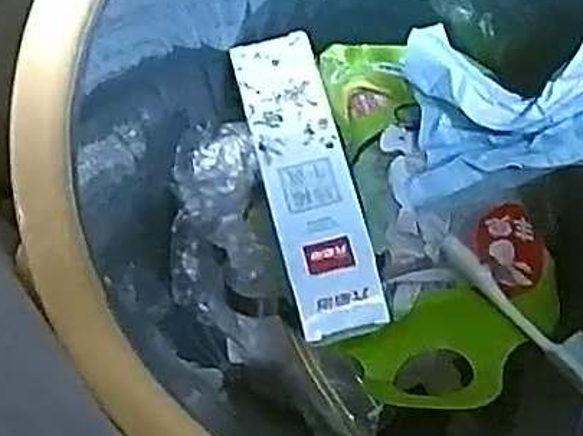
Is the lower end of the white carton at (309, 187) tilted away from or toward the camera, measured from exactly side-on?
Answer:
toward the camera
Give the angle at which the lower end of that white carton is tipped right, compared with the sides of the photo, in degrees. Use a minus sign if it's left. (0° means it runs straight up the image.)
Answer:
14
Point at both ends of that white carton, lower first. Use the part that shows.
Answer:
(347, 337) and (270, 37)
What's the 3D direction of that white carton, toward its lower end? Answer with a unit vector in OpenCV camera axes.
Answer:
[0.22, 0.89, -0.41]
